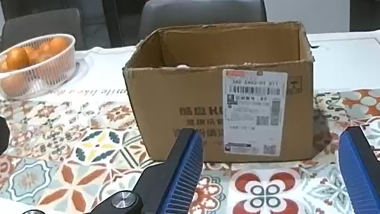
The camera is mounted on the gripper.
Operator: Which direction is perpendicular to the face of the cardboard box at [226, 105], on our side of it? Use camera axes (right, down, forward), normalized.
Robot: x=-0.21, y=0.56, z=-0.80
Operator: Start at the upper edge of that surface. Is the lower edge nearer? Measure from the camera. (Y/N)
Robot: N
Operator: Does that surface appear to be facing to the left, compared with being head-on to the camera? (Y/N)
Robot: Y
